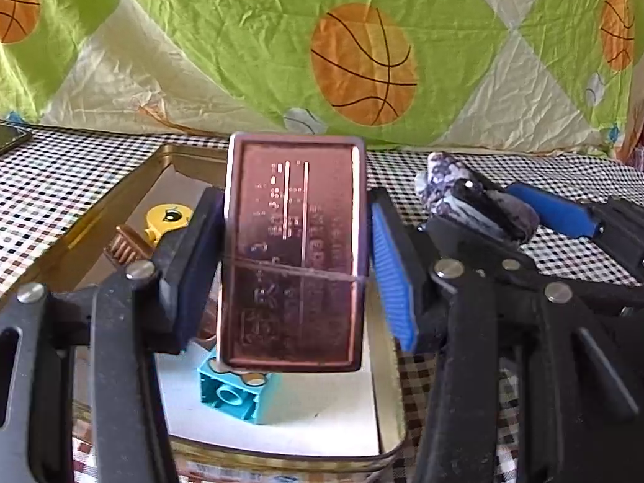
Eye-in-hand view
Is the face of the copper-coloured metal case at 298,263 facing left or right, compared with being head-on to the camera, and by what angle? Right by 2°
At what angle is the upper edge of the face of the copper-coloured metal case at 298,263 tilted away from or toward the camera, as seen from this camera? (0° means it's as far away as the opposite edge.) Away by 4°
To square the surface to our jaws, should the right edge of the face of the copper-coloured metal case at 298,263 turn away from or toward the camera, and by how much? 0°
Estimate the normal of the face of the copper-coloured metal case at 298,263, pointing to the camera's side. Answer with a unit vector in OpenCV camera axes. [0.08, -0.13, -0.99]
